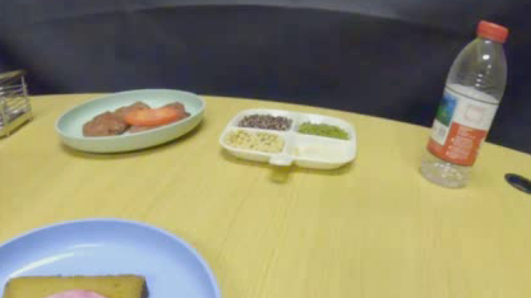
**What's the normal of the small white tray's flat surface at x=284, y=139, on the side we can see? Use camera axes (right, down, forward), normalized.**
(0.12, -0.89, -0.44)

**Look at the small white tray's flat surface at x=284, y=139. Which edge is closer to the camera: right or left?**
The left edge

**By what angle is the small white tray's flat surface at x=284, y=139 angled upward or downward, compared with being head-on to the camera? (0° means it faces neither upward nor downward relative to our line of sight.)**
Upward by 65°

